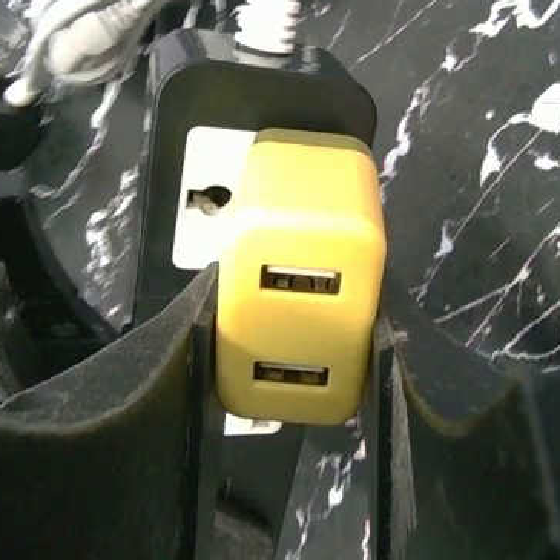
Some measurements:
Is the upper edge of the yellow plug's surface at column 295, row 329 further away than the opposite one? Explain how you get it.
Normal (right, down, forward): [-0.05, 0.41, -0.91]
Result: nope

